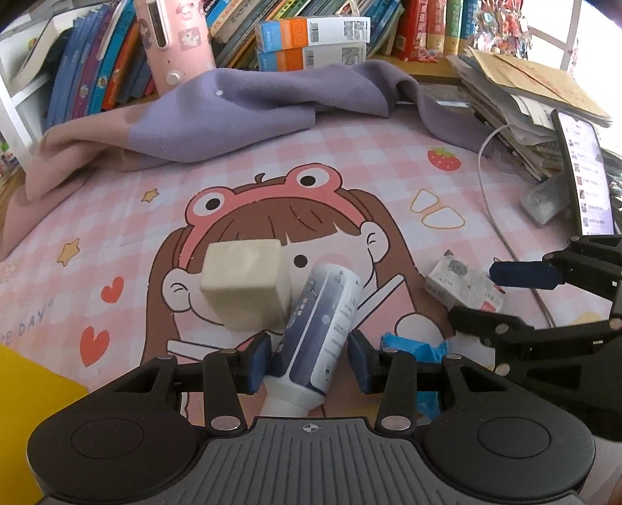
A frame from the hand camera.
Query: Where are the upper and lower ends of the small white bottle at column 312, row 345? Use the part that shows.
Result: column 343, row 267 and column 278, row 422
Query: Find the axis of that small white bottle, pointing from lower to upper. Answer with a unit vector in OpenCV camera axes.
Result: (0.37, -0.77, 0.52)
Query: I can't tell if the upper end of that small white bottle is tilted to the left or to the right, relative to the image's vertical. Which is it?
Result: Right
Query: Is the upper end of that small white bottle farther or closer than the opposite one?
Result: Farther
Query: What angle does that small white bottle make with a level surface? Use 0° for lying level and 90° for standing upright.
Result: 1°
